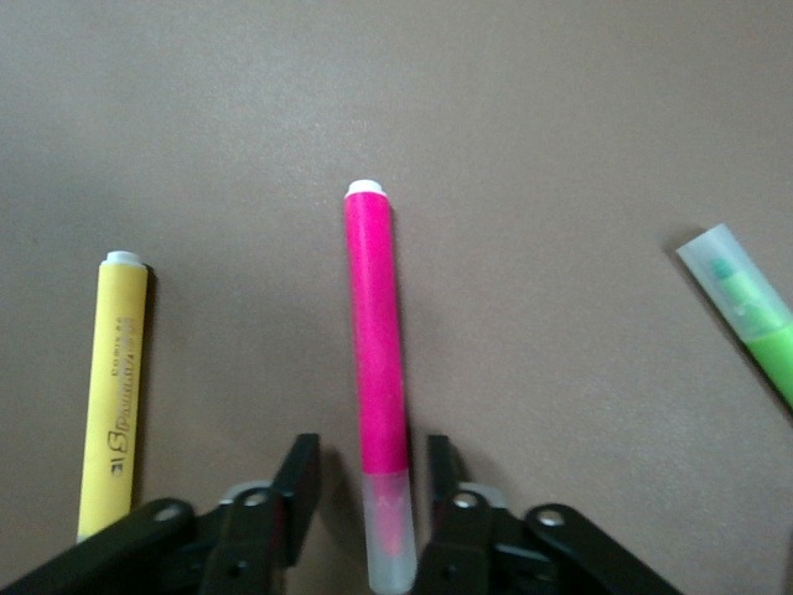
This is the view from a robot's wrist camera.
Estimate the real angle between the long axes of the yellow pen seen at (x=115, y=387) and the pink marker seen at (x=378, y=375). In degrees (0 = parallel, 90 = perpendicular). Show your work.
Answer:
Ends: lower (x=103, y=537); upper (x=126, y=252)
Axis, upper to lower (right, down, forward): x=0.00, y=0.99, z=-0.16
Other ends: upper (x=362, y=180); lower (x=396, y=594)
Other axis, lower to upper: x=-0.09, y=-0.99, z=0.13
Result: 5°.
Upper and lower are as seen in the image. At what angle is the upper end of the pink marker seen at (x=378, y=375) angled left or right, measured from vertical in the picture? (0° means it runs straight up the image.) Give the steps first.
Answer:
Ends: upper (x=362, y=180); lower (x=396, y=594)
Result: 5° left.
